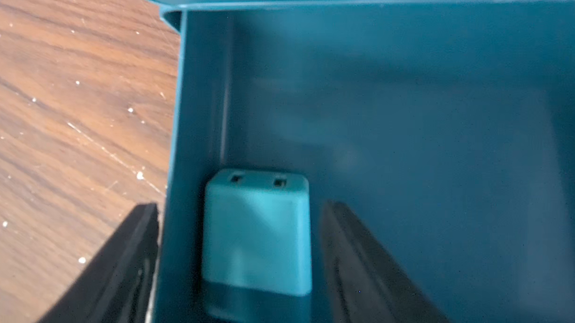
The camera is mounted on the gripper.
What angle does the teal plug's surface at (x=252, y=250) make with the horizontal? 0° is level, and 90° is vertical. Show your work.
Normal (right, down, forward): x=0.00, y=0.05, z=-1.00
Up: x=-0.01, y=0.02, z=-1.00
Result: 2 degrees
